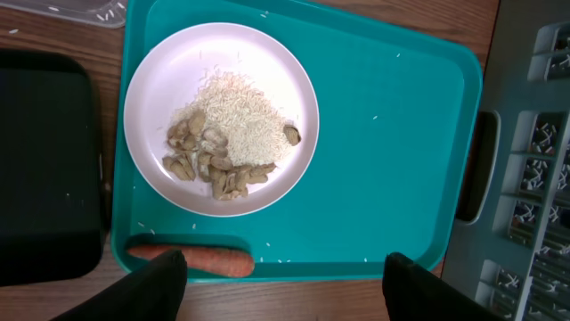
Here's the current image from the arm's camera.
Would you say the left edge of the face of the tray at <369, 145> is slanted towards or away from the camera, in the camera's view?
towards

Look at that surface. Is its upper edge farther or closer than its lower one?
closer

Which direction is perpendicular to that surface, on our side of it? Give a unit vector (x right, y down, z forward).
x=0.30, y=0.16, z=-0.94

